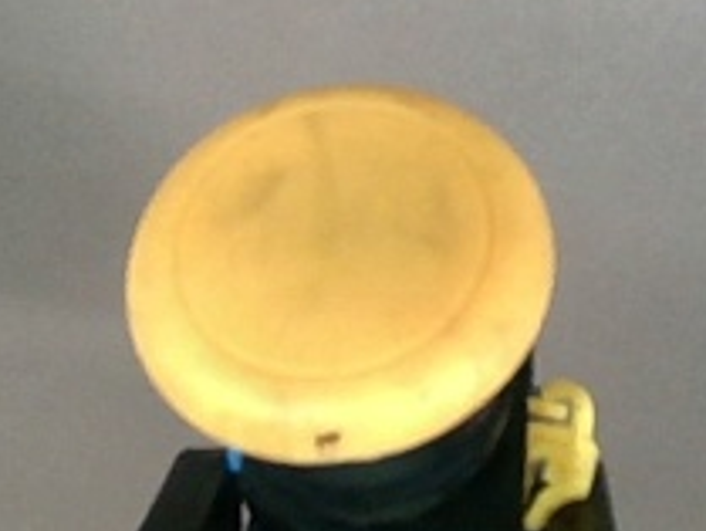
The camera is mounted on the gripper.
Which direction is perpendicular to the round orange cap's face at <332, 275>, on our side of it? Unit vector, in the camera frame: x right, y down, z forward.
[-0.03, -0.29, -0.96]
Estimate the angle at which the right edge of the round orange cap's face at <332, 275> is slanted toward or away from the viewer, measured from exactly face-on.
3° toward.
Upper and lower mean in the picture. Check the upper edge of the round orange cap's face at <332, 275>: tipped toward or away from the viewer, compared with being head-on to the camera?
Away.
